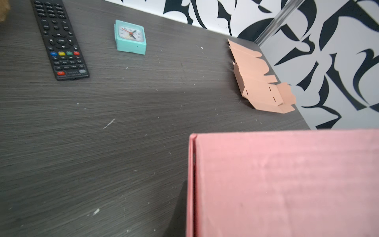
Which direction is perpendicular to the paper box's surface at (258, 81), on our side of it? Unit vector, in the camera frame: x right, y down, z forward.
x=0.38, y=-0.43, z=-0.82
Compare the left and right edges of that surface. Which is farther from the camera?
The right edge
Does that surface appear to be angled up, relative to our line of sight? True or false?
True
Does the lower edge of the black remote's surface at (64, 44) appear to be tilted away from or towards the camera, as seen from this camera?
Towards the camera
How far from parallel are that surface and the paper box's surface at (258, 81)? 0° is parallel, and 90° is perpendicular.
5 degrees
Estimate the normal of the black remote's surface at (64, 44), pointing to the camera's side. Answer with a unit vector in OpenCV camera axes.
x=0.45, y=-0.36, z=-0.82
